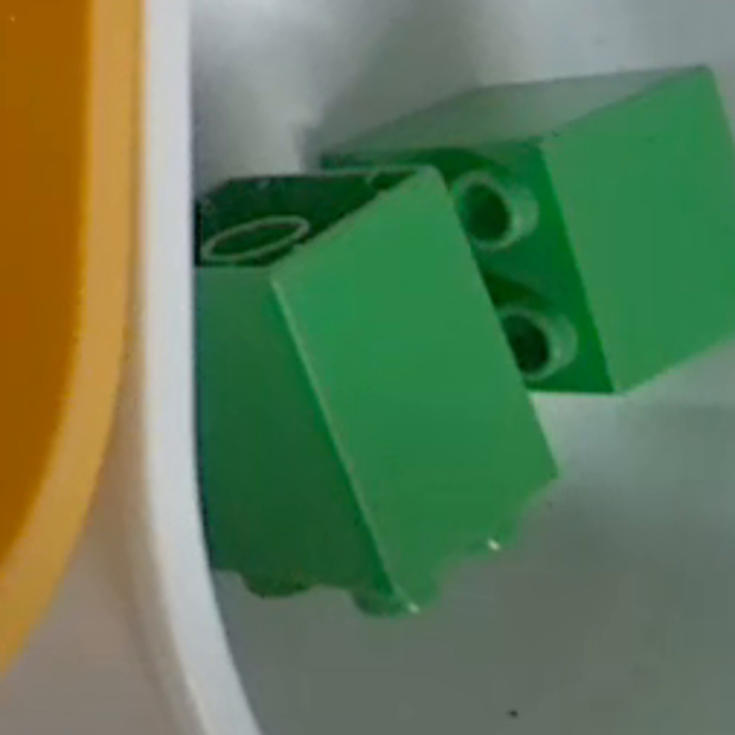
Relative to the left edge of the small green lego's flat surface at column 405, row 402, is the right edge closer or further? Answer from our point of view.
Further

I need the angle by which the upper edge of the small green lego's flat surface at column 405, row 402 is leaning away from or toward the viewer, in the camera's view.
0 degrees

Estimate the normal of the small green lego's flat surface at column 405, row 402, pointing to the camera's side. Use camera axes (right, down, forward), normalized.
x=0.76, y=-0.01, z=-0.65

